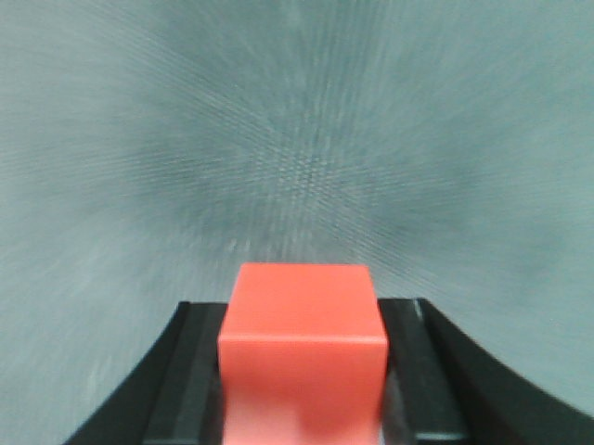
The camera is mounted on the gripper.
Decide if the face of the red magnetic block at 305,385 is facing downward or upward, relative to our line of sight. down
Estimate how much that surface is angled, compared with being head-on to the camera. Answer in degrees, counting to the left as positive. -1
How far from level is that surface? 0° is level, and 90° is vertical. 7°
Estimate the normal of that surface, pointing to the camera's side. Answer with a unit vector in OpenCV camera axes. [-0.01, 0.43, -0.90]
